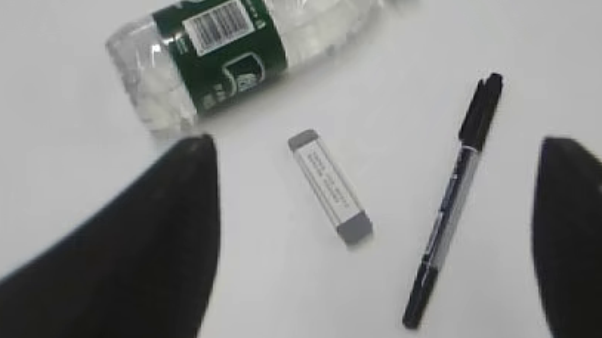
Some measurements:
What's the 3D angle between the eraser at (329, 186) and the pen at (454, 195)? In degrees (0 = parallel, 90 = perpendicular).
53°
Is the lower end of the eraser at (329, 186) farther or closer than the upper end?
closer
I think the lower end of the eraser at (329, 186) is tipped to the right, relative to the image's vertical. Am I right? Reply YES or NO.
YES
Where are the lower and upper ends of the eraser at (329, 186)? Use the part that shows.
(361, 240) and (298, 133)
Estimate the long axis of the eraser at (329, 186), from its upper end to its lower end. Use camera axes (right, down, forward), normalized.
[0.47, 0.79, -0.40]
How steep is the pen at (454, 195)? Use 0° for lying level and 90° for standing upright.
1°
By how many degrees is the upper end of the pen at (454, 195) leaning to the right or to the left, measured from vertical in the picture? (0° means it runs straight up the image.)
18° right
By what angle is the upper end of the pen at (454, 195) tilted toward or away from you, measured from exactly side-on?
22° away
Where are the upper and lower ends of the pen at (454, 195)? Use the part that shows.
(495, 73) and (410, 328)
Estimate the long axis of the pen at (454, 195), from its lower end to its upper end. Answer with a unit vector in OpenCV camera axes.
[0.41, -0.85, 0.33]
